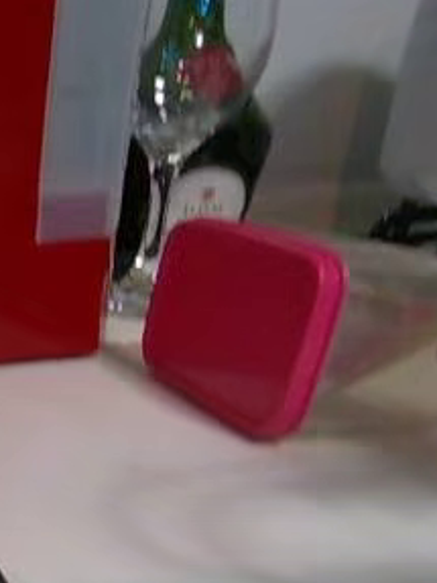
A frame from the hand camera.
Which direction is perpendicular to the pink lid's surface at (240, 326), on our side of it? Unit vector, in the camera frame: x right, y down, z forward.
[-0.84, -0.06, -0.54]

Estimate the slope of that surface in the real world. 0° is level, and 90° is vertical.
86 degrees

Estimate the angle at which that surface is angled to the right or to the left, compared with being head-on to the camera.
56 degrees to the left

